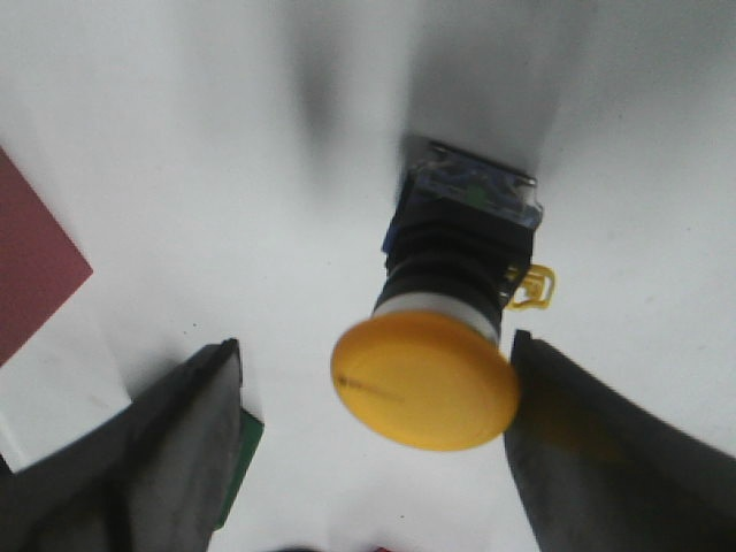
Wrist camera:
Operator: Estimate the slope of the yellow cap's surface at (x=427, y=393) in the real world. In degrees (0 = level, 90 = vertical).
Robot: 2°.
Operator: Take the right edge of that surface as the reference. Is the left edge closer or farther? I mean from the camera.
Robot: Farther.
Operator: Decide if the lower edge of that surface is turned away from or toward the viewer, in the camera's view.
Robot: Away from the viewer.
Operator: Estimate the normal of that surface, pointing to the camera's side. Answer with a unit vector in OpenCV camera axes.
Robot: [-0.25, 0.58, -0.78]
